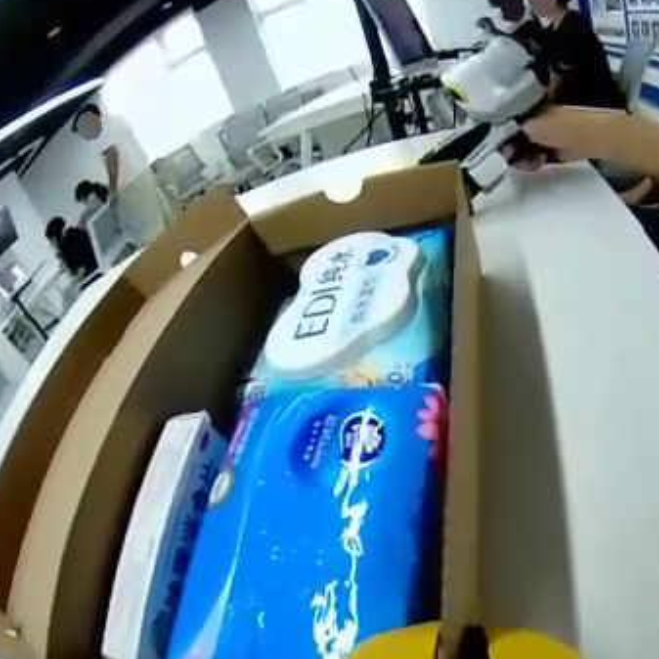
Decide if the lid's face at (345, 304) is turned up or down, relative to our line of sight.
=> up
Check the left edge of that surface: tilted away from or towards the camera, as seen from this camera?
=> away from the camera
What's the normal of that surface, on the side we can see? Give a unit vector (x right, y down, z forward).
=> x=-0.40, y=-0.71, z=-0.57
